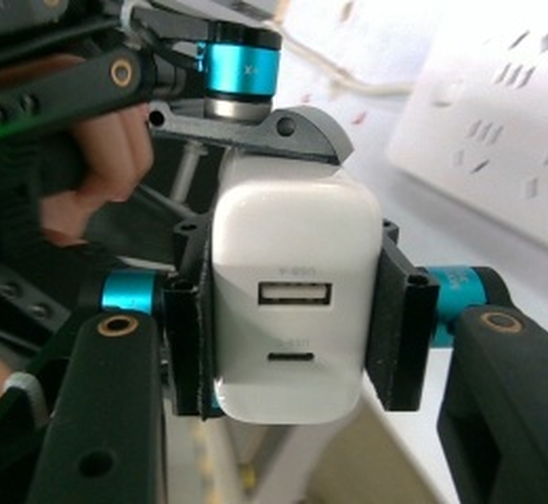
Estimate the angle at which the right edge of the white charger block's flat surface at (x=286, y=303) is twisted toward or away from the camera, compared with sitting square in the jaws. 0 degrees
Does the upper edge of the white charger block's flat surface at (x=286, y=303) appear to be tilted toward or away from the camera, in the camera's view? Toward the camera
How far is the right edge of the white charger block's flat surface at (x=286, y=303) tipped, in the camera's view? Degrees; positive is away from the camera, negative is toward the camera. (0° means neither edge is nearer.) 7
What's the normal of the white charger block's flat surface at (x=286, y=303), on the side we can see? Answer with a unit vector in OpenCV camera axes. [0.08, 0.30, -0.95]
